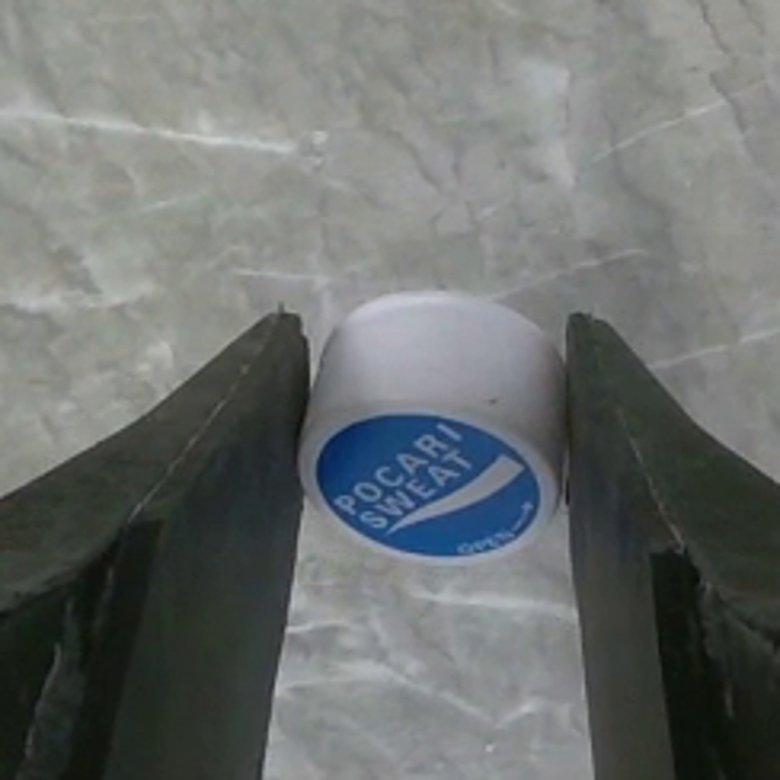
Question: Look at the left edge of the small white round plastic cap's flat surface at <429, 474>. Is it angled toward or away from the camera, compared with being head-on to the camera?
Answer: Away

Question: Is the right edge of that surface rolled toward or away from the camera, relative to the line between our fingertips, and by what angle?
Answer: 4 degrees toward

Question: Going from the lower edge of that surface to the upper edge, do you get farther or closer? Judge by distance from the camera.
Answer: Closer

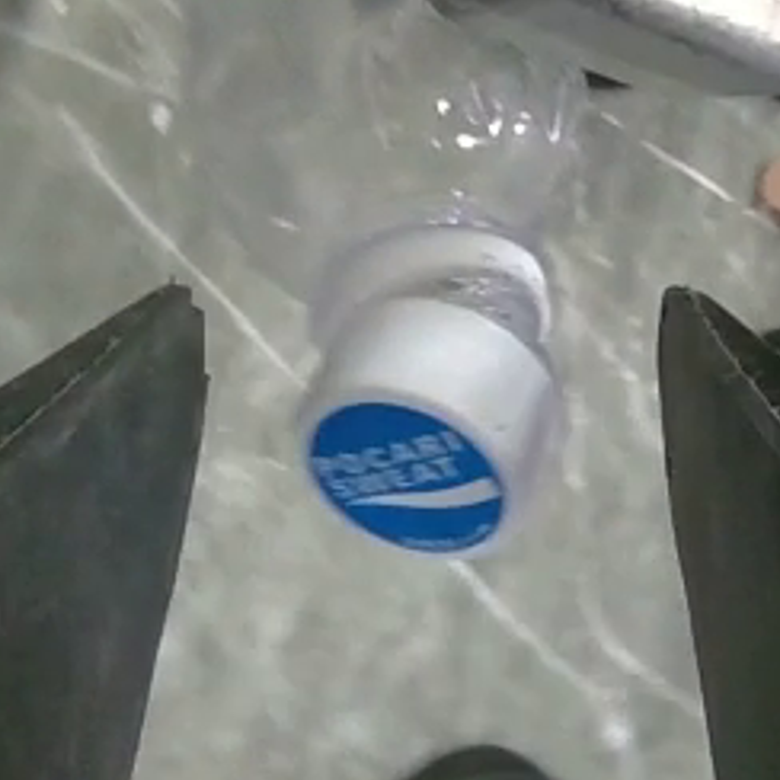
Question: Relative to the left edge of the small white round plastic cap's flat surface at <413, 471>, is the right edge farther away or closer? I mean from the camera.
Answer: Closer

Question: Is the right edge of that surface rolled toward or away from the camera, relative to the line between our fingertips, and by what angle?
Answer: 15 degrees toward

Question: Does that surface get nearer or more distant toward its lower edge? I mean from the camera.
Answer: More distant

